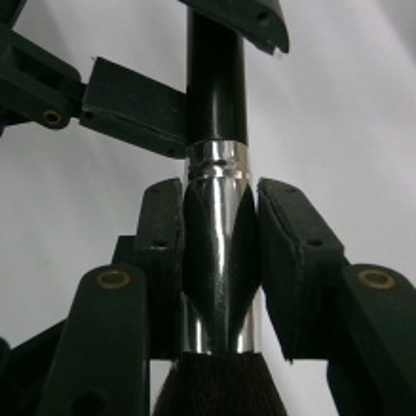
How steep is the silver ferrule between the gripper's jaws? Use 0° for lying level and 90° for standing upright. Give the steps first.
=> Ends: lower (224, 353); upper (218, 141)
Axis, upper to lower (right, down, forward): x=0.02, y=0.97, z=-0.25
Up: x=-0.02, y=-0.08, z=-1.00
Result: 10 deg.
